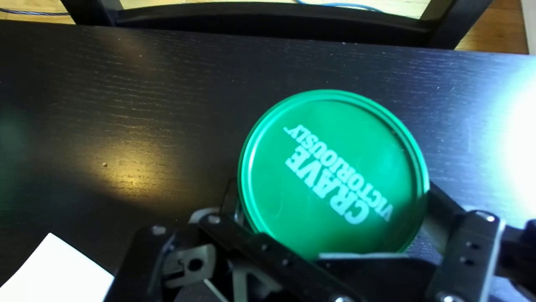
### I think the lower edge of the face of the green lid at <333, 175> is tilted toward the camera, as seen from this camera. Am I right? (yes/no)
Yes.

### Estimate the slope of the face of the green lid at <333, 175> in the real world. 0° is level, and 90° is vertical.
4°.

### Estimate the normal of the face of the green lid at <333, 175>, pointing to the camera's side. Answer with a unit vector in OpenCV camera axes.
x=0.00, y=-0.29, z=-0.96

